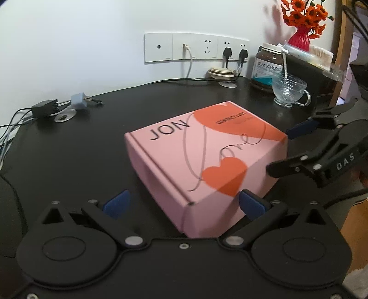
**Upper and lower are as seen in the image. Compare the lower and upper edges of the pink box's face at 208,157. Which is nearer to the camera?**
Lower

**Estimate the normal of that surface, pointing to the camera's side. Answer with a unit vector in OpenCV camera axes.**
[0.06, -0.78, -0.63]

